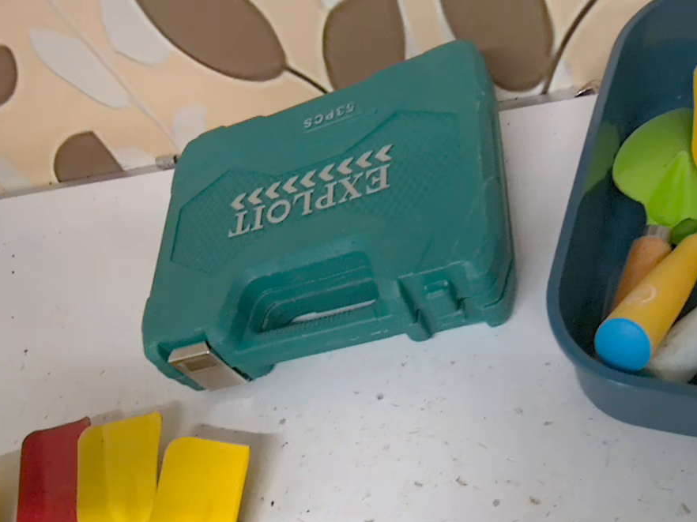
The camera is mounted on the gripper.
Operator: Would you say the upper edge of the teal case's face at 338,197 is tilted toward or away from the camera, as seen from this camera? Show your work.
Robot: Normal (right, down, forward): (-0.42, -0.62, -0.66)
Result: Away.
